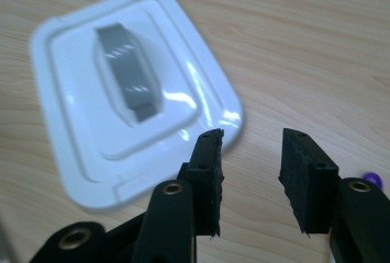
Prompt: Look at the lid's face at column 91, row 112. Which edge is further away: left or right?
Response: left

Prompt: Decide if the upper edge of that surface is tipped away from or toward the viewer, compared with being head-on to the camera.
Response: away

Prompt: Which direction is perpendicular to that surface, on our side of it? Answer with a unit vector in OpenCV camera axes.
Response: [-0.20, -0.39, -0.90]

